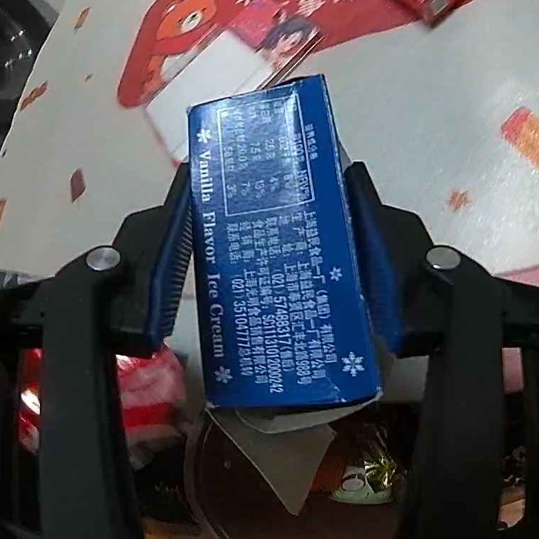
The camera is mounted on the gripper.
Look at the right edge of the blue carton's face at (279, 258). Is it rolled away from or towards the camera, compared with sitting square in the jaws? towards
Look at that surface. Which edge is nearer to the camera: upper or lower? lower
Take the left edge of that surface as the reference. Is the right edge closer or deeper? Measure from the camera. closer
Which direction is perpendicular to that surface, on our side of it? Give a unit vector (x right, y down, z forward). (-0.26, -0.12, -0.96)
